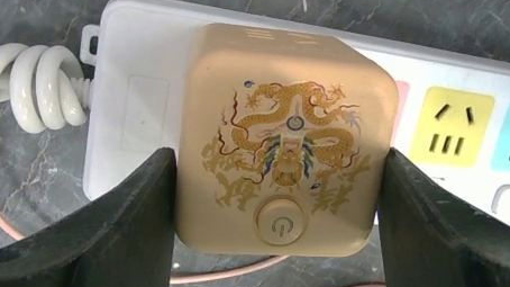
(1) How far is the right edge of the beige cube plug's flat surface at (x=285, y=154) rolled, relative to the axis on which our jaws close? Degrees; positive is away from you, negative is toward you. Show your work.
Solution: Normal (right, down, forward): x=0.10, y=0.34, z=-0.94
Line between the fingertips: x=1.00, y=0.00, z=-0.06
Result: 9
